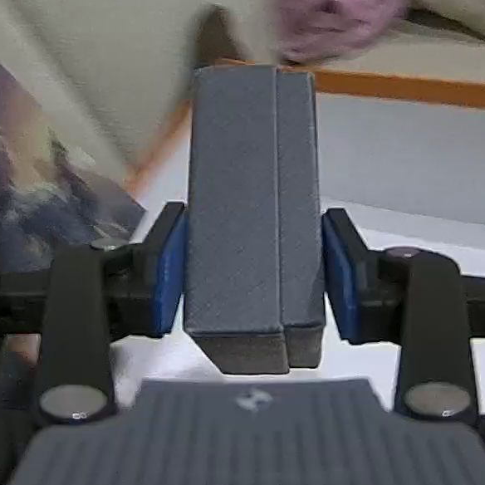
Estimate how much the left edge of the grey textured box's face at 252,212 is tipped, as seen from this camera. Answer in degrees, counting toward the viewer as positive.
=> -6
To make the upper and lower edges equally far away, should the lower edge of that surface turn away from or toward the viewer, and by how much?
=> turn it away from the viewer by 22 degrees
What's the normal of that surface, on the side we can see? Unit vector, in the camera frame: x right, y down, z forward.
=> x=-0.11, y=-0.32, z=-0.94
